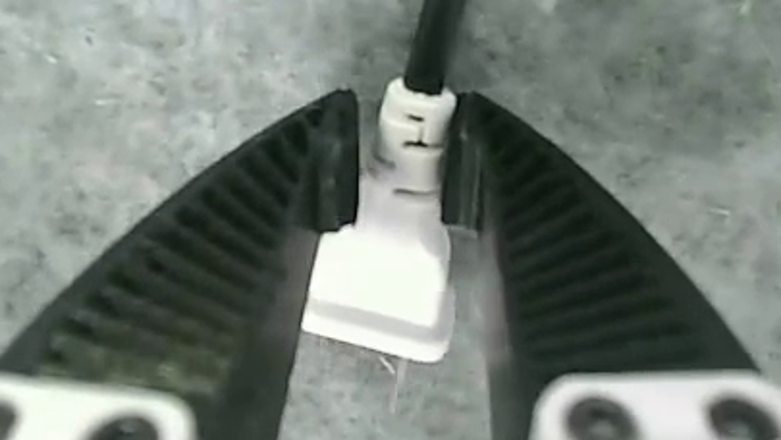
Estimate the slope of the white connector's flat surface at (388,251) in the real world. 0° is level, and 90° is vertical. 12°
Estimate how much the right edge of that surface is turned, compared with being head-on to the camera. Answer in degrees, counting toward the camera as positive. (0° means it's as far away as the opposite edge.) 15
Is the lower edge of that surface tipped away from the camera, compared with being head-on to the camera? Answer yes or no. Yes
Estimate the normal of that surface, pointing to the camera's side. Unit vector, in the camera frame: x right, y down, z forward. (-0.22, 0.51, -0.83)
